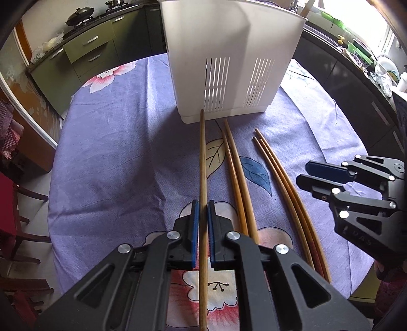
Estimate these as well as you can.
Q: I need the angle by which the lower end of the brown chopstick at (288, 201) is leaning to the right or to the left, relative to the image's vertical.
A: 23 degrees right
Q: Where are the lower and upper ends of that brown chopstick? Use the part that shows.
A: (312, 269) and (254, 136)
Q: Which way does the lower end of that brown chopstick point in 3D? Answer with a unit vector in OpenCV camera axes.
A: (0.34, 0.86, -0.39)
